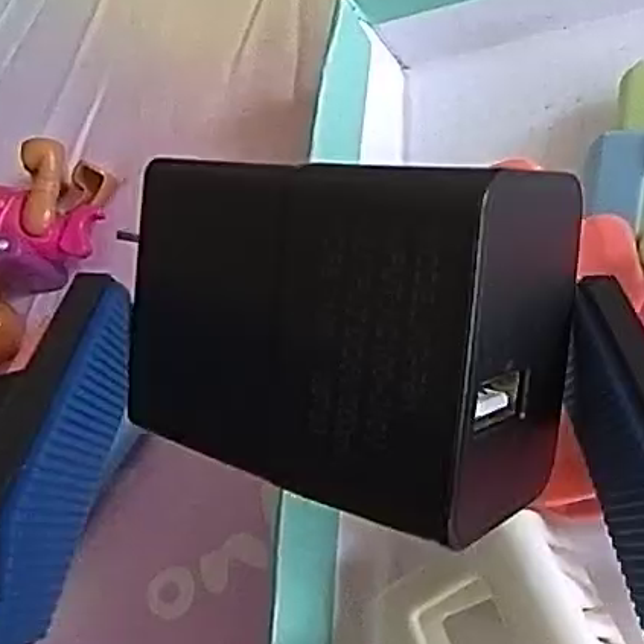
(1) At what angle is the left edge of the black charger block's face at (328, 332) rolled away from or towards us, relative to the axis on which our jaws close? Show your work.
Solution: Normal (right, down, forward): x=-0.58, y=0.07, z=-0.81
Line between the fingertips: x=1.00, y=0.00, z=-0.01
Result: 35 degrees away from us.
